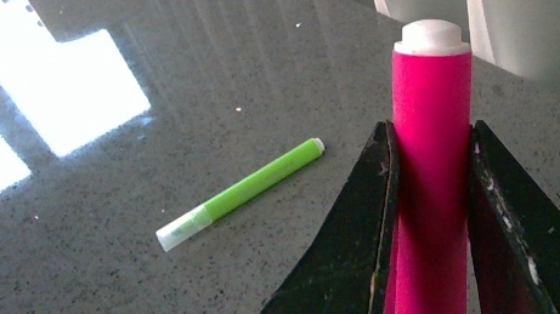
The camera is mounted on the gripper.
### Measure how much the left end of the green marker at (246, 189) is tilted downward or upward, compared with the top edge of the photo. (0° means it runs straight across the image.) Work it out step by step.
Ends: left (160, 241); right (323, 143)
Result: Down by 31 degrees.

